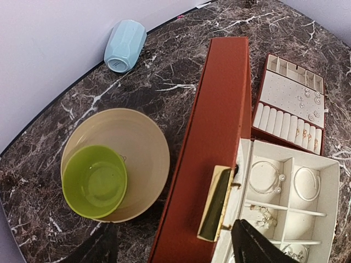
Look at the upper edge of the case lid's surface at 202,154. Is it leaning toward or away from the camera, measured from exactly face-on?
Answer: Away.
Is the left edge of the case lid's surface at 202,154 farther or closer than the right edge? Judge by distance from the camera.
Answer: Farther.
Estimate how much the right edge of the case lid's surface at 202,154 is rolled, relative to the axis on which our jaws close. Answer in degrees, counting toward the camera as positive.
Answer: 17
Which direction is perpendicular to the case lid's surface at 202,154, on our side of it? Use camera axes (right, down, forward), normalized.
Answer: x=-0.29, y=-0.45, z=-0.84
